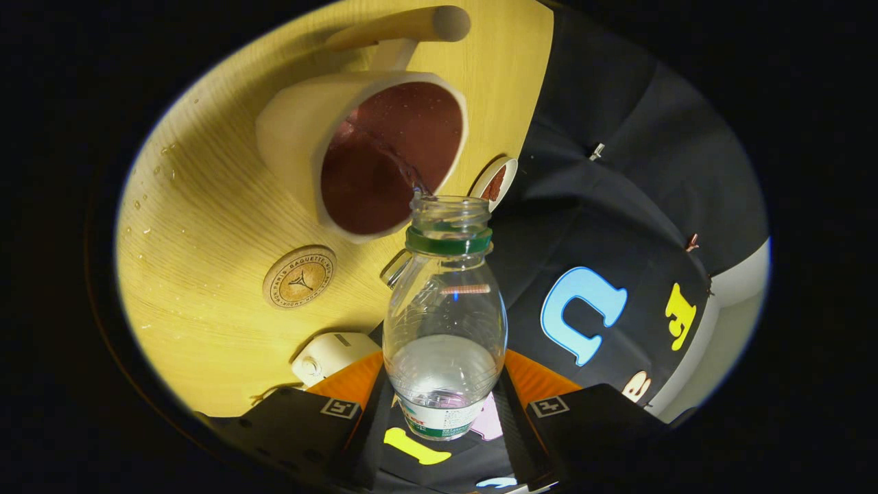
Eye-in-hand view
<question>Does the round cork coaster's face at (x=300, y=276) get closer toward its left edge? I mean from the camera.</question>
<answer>yes</answer>
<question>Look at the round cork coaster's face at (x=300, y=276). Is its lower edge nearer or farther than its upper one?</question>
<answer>farther</answer>
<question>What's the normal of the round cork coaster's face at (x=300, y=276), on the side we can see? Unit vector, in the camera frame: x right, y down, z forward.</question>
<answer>[0.78, 0.55, -0.31]</answer>
